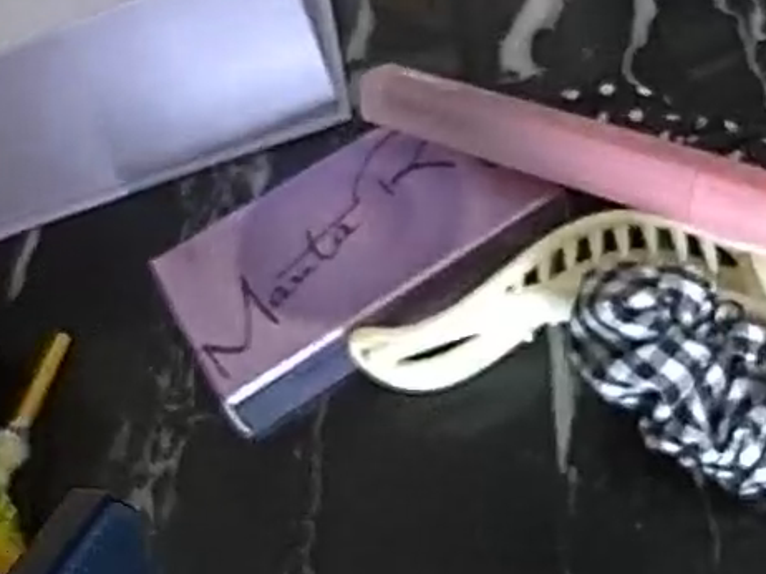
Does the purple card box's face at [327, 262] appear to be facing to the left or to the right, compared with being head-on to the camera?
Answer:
left
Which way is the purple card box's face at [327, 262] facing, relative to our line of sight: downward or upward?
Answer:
up
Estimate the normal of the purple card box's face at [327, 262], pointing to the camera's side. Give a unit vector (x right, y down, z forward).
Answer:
(-0.28, -0.60, -0.75)
